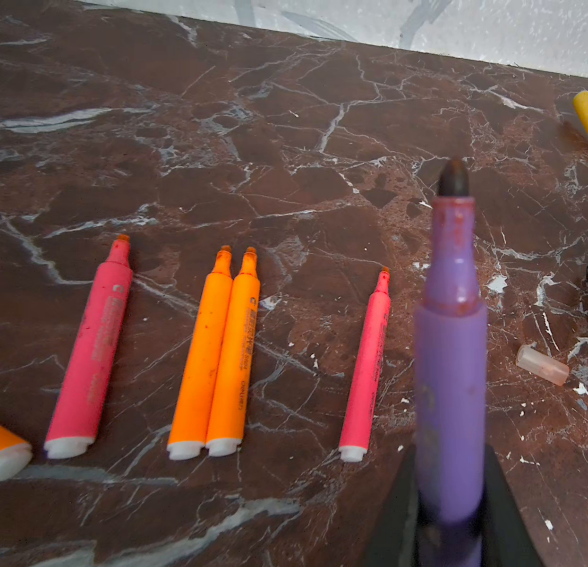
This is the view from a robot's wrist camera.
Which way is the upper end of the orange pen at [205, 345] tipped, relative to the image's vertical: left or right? Right
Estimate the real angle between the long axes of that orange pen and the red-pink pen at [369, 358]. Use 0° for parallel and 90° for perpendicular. 13 degrees
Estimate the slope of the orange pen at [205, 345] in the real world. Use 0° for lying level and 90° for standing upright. 0 degrees
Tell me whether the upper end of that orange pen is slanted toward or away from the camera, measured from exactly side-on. Away
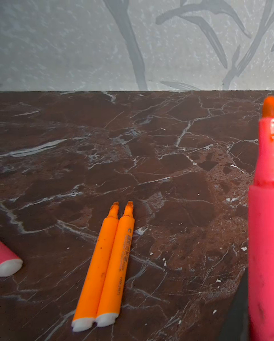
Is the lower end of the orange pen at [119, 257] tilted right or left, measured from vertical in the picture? Left
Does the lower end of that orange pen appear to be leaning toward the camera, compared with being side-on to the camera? Yes
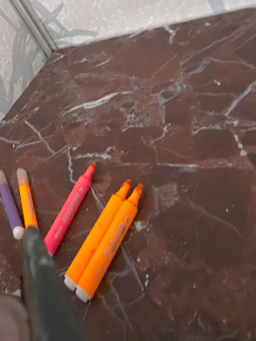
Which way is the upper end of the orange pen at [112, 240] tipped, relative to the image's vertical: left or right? Right
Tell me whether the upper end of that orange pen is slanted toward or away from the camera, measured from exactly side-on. Away
